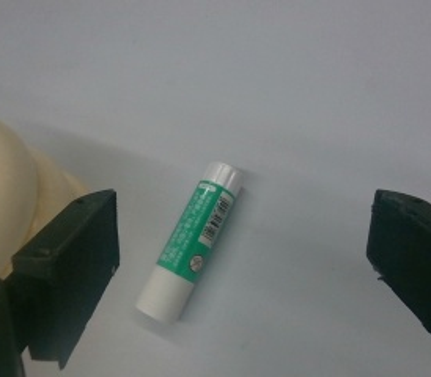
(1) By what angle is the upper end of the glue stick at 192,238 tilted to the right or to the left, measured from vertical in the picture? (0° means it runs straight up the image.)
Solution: 26° right
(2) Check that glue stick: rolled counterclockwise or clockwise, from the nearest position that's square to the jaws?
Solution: CW
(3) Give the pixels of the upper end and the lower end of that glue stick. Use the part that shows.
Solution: 228,165 and 154,317
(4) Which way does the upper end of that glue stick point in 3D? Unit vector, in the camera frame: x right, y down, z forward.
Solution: (0.42, -0.86, 0.28)
